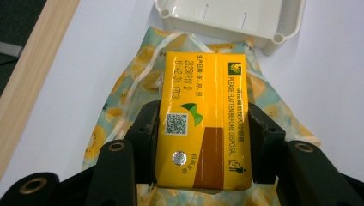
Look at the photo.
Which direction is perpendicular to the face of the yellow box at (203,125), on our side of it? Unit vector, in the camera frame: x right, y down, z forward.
[-0.01, -0.34, -0.94]

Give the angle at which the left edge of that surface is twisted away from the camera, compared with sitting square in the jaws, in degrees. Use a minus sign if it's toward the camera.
1

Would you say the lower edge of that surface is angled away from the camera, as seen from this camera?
no

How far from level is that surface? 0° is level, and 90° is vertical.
9 deg

